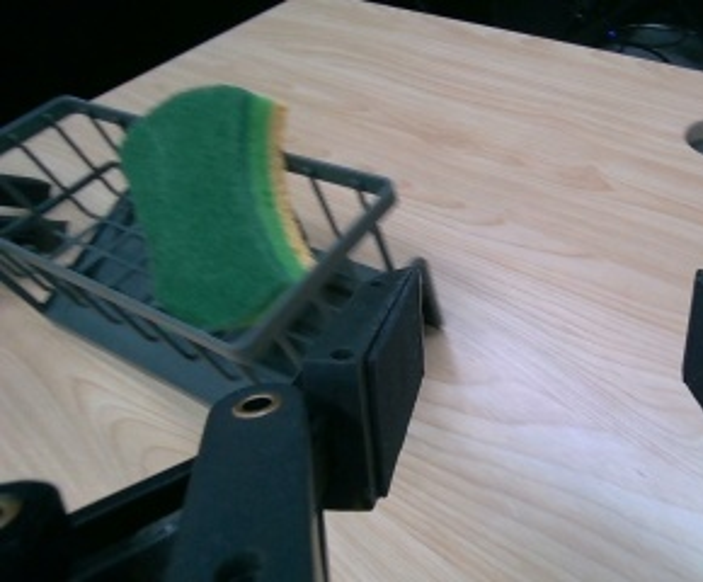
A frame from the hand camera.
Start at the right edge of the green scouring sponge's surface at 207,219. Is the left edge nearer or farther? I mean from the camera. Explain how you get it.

Normal (right, down, forward): (-0.56, 0.01, -0.83)
Result: Farther.

